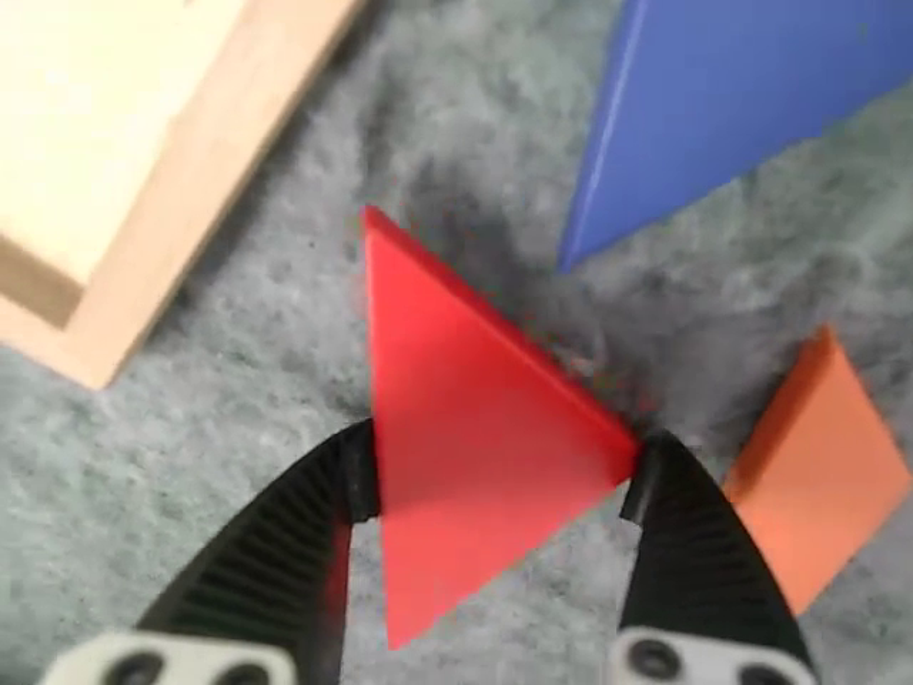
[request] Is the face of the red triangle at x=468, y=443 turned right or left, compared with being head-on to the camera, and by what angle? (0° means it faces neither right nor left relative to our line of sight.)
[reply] Right by 2 deg
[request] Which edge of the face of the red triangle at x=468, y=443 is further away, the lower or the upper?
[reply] Lower
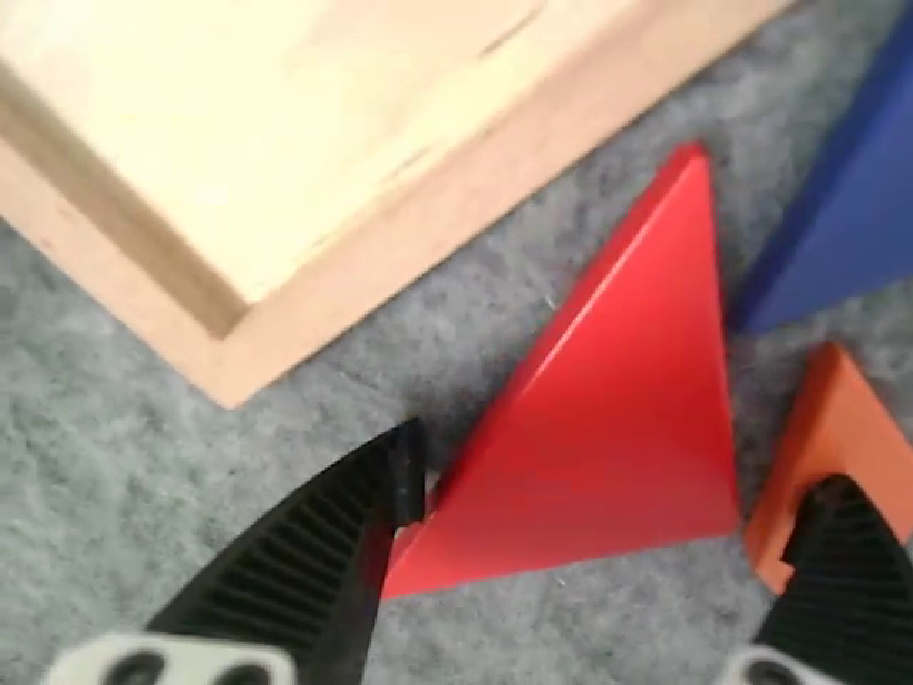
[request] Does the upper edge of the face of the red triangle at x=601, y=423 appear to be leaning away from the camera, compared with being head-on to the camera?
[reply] No
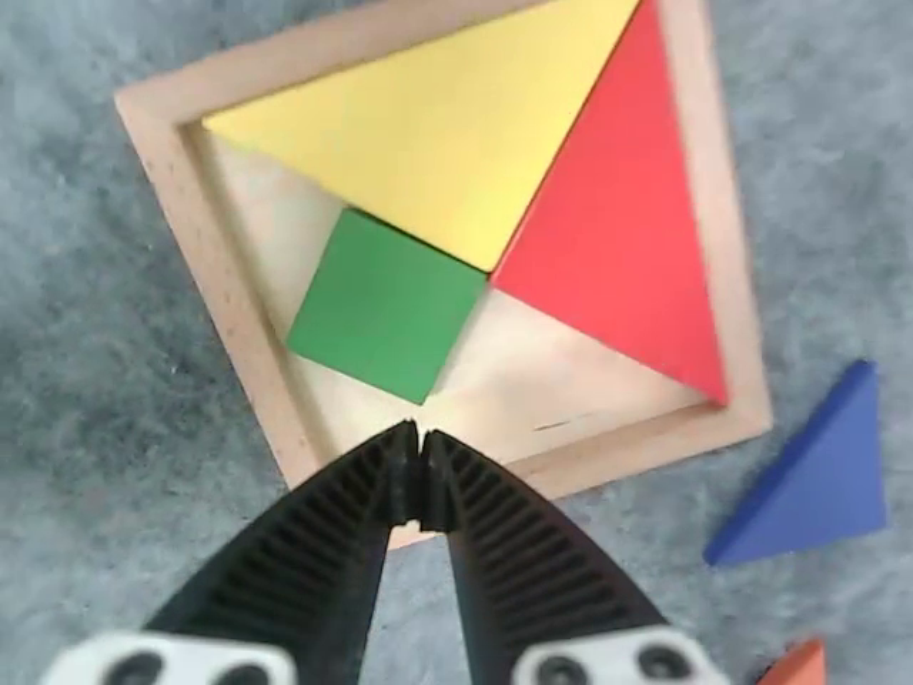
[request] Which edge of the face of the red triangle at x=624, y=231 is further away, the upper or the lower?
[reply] Lower
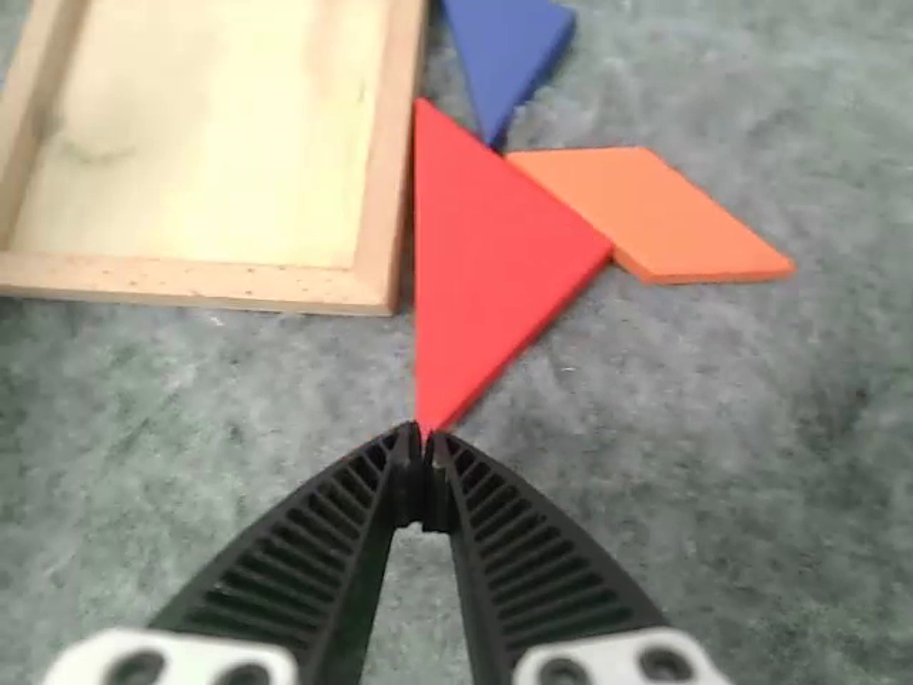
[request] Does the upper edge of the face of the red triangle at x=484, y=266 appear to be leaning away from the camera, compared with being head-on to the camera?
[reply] Yes
